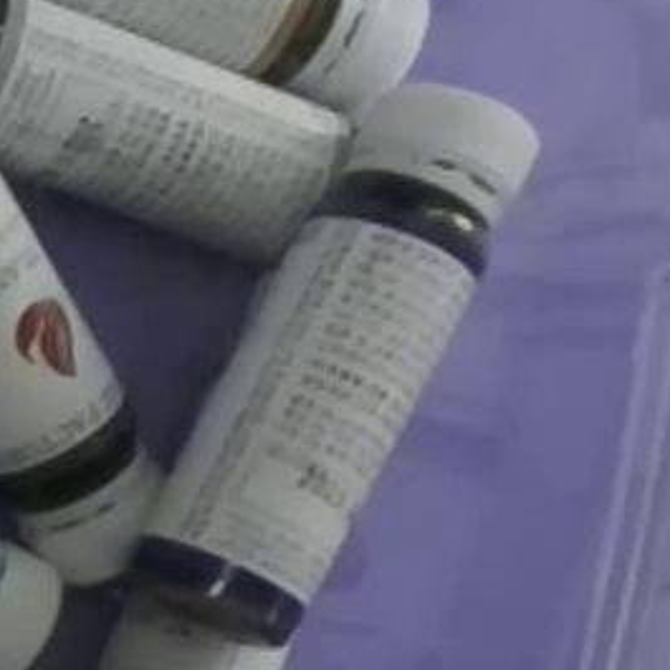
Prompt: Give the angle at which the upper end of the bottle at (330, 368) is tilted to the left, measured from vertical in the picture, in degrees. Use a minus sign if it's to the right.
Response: -27

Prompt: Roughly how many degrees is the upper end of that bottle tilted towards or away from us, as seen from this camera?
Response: 19 degrees away

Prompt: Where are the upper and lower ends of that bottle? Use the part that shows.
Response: (471, 93) and (199, 622)

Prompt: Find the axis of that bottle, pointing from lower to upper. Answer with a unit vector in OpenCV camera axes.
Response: [0.38, -0.86, 0.33]

